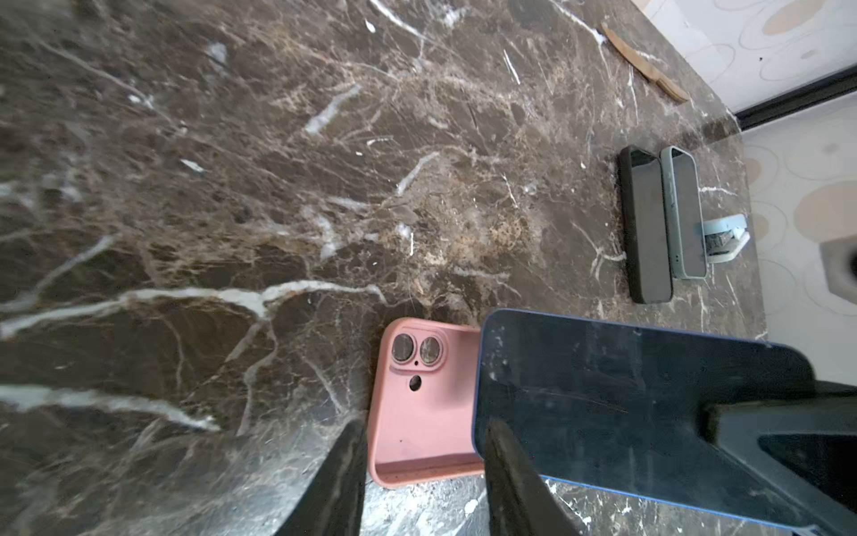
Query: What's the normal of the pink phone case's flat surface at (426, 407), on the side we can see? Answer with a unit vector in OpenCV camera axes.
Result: [0.53, -0.11, -0.84]
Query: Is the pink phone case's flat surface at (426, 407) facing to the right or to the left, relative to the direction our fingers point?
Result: To the right
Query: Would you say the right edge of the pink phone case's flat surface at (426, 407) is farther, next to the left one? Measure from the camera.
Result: Yes
